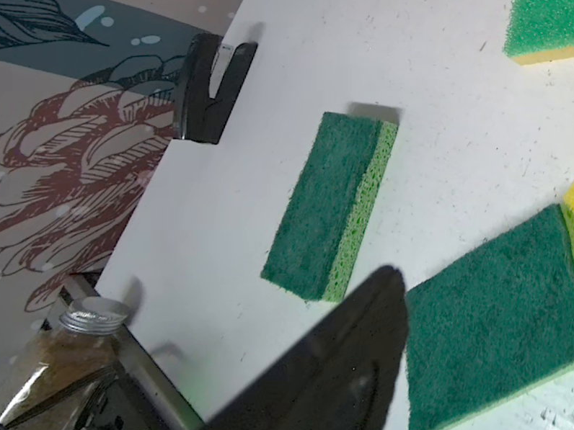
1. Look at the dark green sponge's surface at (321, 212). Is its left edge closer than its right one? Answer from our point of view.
No.
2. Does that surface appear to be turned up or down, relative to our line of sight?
Up.
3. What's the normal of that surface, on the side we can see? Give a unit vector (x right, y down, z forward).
(-0.83, -0.18, -0.53)
